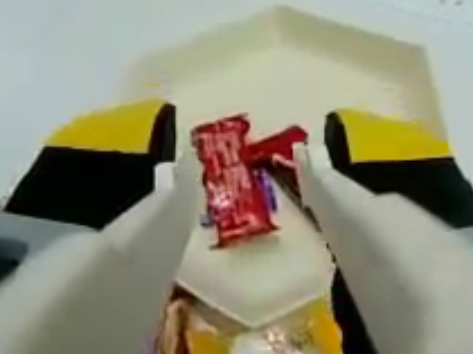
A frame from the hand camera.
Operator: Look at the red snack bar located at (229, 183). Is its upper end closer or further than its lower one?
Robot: Further.
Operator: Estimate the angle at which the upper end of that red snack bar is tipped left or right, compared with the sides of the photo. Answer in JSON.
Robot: {"direction": "left", "degrees": 16}
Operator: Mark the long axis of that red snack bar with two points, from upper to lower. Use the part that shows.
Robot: (212, 122) and (247, 242)
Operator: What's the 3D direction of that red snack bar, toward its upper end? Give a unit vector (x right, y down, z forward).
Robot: (-0.23, -0.82, 0.52)
